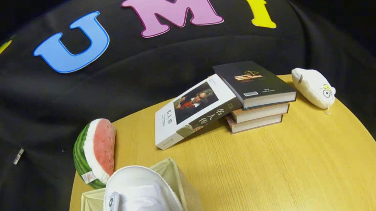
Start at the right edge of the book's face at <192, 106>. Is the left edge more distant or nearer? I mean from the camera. More distant.
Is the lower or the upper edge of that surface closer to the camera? Lower.
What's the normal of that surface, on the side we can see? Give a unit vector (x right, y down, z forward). x=-0.60, y=-0.60, z=-0.53
